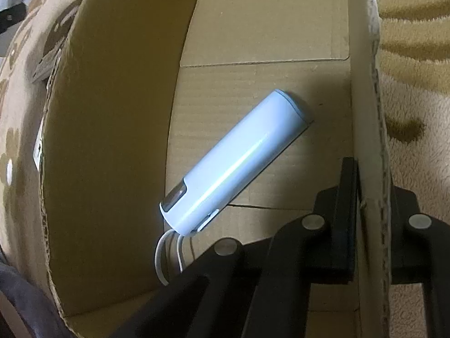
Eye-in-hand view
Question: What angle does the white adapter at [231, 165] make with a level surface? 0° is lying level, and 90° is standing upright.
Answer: 1°

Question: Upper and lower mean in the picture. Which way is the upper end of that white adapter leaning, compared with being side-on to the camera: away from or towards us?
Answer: towards

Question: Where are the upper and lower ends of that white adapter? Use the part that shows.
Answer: [295, 102] and [172, 228]

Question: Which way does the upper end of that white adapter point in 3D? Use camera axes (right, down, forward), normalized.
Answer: x=0.70, y=-0.69, z=-0.20

